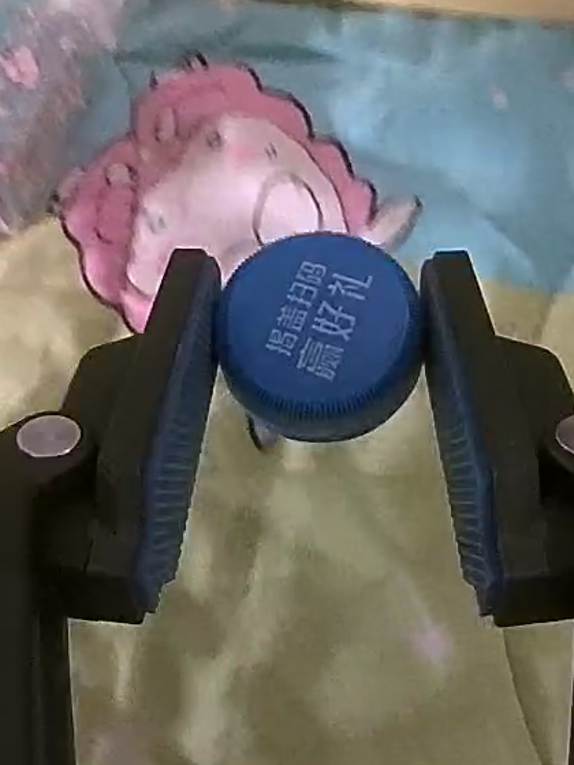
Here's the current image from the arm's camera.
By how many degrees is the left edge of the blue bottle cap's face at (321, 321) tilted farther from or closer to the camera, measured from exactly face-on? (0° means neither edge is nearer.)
farther by 2°
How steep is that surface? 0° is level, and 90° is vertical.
6°
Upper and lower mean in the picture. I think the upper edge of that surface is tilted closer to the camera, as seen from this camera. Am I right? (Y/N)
N
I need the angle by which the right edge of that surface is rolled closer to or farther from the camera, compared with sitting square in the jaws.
closer by 2°
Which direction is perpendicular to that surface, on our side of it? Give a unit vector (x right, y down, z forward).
[-0.07, -0.27, -0.96]
